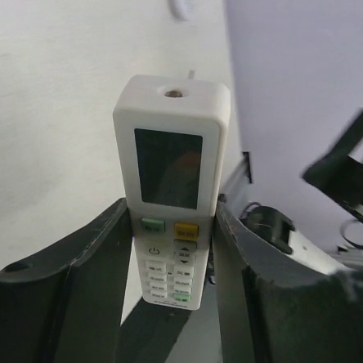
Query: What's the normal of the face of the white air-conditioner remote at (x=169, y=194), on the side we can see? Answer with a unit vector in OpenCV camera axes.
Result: x=-0.12, y=0.72, z=-0.69
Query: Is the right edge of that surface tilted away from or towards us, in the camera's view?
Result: Towards us.
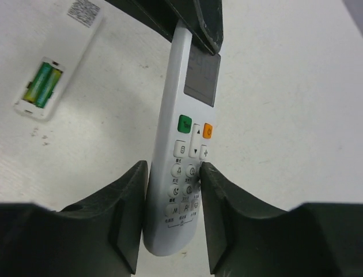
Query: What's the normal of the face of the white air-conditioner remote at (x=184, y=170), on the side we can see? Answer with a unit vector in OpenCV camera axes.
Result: x=0.71, y=0.09, z=-0.70
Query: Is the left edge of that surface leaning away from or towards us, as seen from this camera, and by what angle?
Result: Towards us by 47°.
